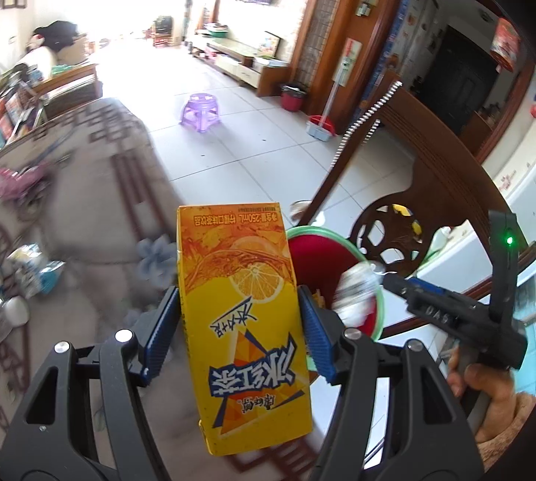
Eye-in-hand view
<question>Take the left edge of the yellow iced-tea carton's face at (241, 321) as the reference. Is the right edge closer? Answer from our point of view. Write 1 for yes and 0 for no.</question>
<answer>0</answer>
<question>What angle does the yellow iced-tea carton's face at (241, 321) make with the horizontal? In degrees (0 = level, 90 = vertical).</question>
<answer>10 degrees</answer>
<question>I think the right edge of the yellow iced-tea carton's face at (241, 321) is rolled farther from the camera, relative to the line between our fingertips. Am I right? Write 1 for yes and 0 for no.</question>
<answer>1</answer>
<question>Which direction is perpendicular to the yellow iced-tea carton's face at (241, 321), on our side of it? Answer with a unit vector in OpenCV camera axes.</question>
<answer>[0.28, -0.34, -0.90]</answer>
